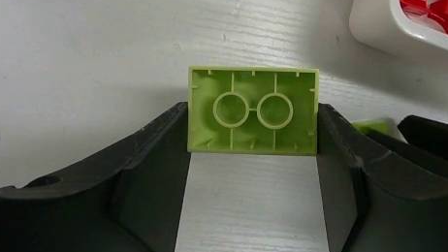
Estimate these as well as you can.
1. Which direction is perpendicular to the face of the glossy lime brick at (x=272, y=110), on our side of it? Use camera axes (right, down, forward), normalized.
(-0.11, 0.11, -0.99)
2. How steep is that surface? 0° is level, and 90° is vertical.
14°.
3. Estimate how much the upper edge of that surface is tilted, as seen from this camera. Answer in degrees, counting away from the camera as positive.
-4
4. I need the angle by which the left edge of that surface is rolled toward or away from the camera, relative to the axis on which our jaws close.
Toward the camera by 2°.
